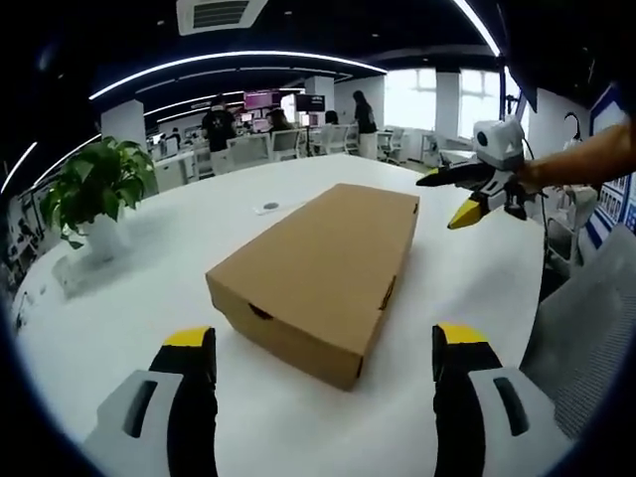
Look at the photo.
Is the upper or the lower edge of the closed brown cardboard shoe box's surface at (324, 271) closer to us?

The lower edge

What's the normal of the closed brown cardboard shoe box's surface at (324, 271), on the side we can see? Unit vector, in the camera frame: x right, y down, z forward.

x=-0.04, y=-0.84, z=-0.54

